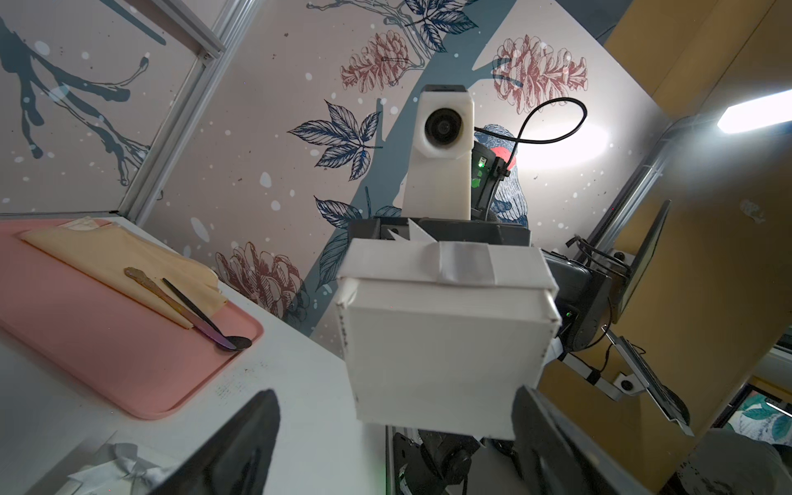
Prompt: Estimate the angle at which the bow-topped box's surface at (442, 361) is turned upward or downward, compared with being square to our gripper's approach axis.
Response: down by 2 degrees

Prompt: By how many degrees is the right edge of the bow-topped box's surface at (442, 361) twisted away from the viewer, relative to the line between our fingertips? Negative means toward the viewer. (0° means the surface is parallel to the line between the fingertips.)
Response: -7

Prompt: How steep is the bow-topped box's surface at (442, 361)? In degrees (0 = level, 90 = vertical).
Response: 69 degrees

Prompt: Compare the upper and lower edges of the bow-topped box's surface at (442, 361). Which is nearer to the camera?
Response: upper

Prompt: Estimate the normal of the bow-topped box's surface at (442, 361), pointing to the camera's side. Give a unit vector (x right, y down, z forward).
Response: x=-0.11, y=0.50, z=-0.86

